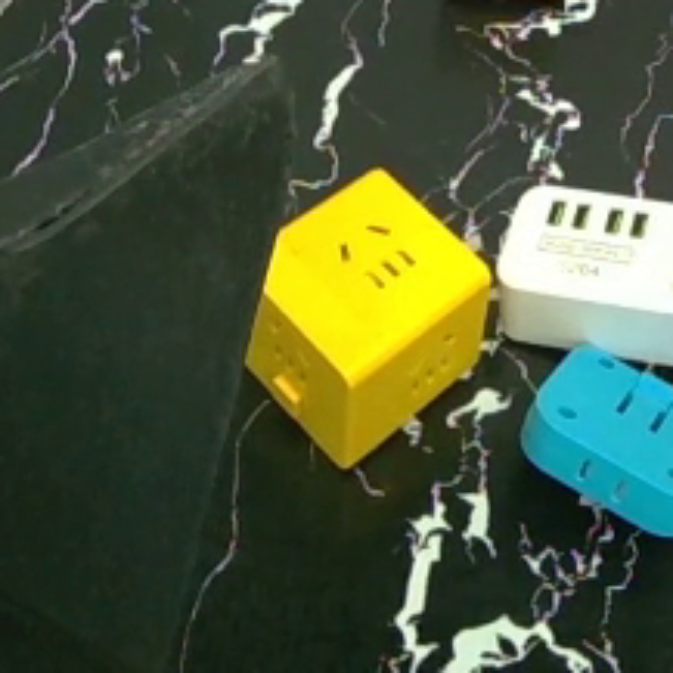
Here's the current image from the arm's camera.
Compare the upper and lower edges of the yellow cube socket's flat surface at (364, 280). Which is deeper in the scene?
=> upper
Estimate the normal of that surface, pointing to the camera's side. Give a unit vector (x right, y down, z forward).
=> x=0.01, y=-0.51, z=-0.86
